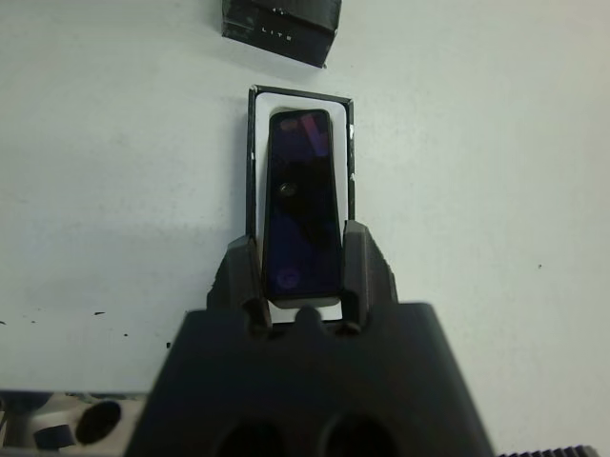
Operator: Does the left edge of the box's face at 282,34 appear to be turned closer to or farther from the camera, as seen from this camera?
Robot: farther from the camera
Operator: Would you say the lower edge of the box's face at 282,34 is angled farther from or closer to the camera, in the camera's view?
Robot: farther from the camera
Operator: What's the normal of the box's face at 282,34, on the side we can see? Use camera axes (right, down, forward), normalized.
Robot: (-0.17, 0.96, -0.20)
